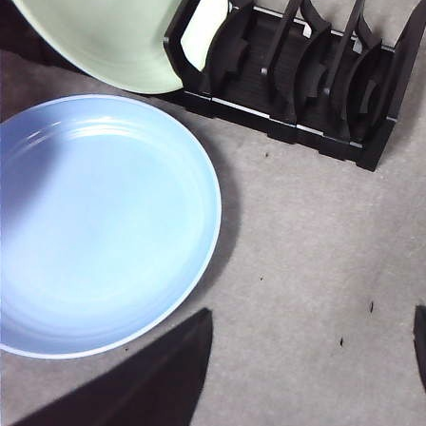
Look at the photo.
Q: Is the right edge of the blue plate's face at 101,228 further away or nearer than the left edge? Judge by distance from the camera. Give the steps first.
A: Normal (right, down, forward): [-0.17, -0.36, -0.92]
Result: nearer
